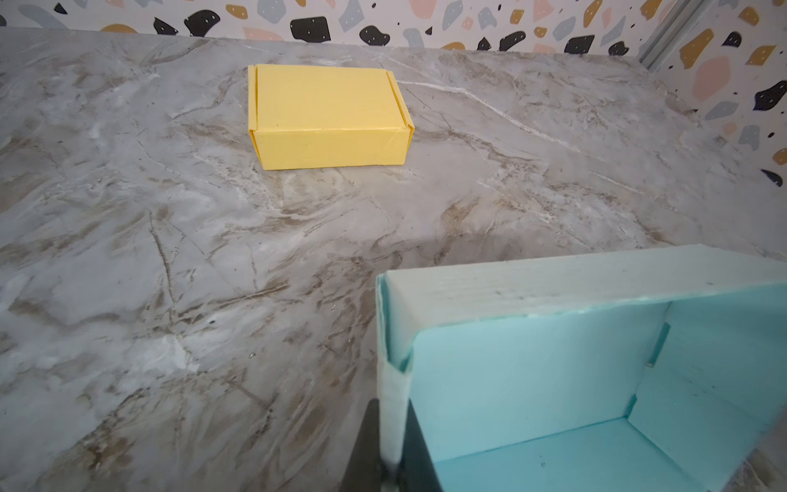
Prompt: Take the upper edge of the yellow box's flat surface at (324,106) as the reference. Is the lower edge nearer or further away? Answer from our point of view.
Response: nearer

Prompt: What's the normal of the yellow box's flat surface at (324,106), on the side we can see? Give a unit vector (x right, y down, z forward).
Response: x=0.17, y=-0.53, z=-0.83

